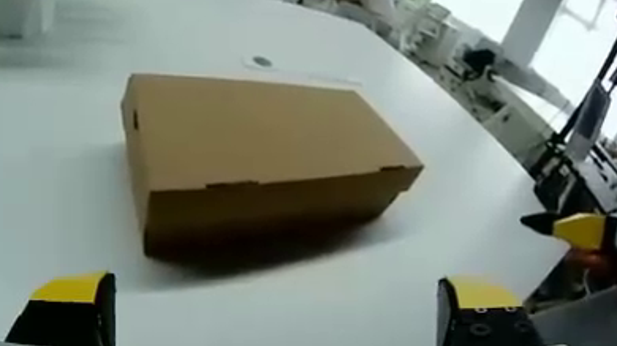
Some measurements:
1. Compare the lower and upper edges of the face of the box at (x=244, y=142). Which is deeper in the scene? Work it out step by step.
Normal (right, down, forward): x=0.38, y=-0.69, z=-0.61
Result: upper
